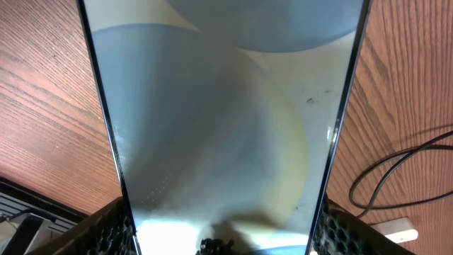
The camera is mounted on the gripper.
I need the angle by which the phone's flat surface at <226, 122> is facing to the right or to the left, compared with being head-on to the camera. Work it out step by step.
Normal (right, down, forward): x=-0.05, y=0.40, z=-0.92
Result: To the left by 3 degrees.
